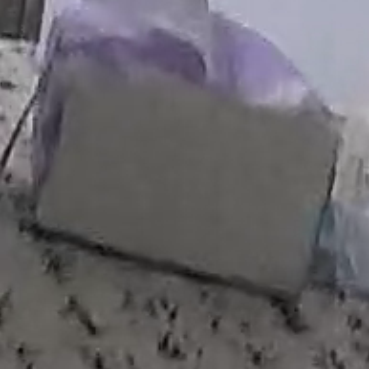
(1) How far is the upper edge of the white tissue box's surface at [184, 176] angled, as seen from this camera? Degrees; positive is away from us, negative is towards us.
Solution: -13
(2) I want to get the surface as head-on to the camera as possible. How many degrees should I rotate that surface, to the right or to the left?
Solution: turn it left by 5 deg
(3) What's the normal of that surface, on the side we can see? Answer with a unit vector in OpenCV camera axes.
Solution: (0.09, 0.23, -0.97)
